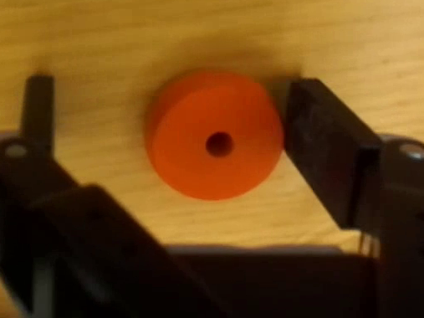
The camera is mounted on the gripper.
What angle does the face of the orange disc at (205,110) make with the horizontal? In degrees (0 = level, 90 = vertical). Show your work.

Normal (right, down, forward): [0.25, 0.50, -0.83]
Up: [0.25, 0.51, -0.83]
Result: 0 degrees.

